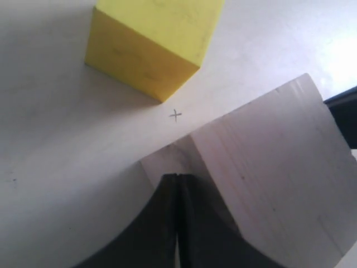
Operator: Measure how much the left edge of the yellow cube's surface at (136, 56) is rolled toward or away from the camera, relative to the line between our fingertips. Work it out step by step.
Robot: Normal (right, down, forward): [-0.31, 0.89, -0.33]
Line between the fingertips: [1.00, 0.00, 0.00]
Result: away by 18 degrees
